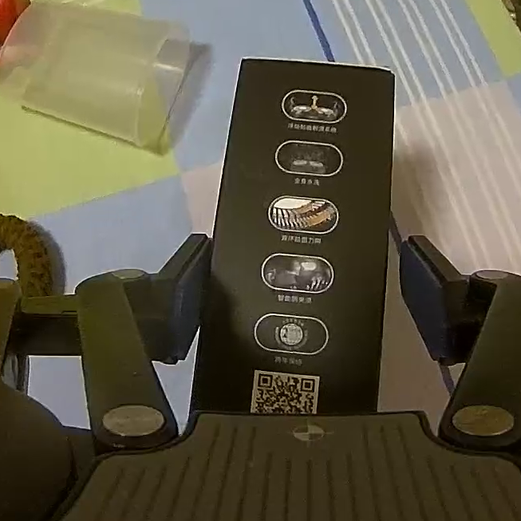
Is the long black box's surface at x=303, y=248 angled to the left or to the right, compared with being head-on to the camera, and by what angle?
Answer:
left by 1 deg
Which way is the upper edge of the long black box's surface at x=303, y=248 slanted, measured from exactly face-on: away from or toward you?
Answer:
away
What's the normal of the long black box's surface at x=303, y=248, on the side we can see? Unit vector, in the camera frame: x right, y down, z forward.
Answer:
x=-0.08, y=-0.22, z=-0.97
